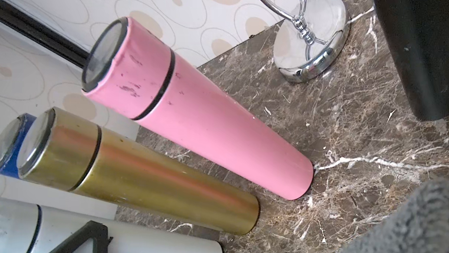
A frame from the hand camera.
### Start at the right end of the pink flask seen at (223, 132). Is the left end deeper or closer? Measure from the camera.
closer

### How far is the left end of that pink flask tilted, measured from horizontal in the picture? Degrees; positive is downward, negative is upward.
-32

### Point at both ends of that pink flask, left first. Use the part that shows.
(91, 49) and (309, 186)

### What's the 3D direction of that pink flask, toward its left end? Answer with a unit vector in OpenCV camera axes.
(-0.75, -0.45, -0.48)

